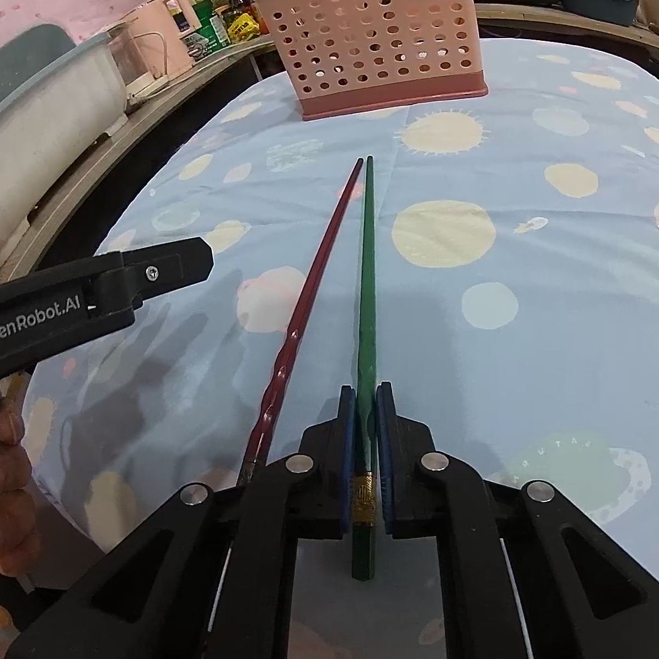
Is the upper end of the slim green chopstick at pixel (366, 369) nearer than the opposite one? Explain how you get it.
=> Ends: upper (370, 156); lower (363, 580)
Axis, lower to upper (right, down, forward): (0.08, -0.82, 0.57)
Result: No.
